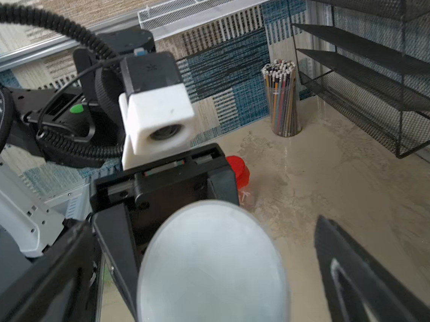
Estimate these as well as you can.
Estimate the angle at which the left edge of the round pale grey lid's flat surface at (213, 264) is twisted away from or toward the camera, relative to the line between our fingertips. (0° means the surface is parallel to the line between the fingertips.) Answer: toward the camera by 1 degree
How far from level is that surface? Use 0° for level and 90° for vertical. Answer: 27 degrees
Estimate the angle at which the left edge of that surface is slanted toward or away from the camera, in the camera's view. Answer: toward the camera by 2 degrees
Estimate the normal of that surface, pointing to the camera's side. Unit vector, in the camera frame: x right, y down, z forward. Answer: [0.04, -0.41, -0.91]
